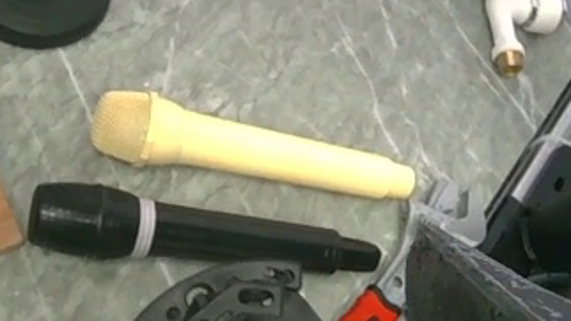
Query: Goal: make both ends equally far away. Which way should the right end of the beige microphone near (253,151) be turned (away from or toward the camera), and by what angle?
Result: Turn it 26 degrees toward the camera.
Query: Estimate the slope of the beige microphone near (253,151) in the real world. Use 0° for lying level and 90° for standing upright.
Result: 5 degrees.
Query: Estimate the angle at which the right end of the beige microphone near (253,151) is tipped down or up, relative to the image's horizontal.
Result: 12 degrees down.
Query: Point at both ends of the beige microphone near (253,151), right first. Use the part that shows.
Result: (414,186) and (93,117)
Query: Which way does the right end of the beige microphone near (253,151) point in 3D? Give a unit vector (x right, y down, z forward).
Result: [0.87, 0.18, 0.46]
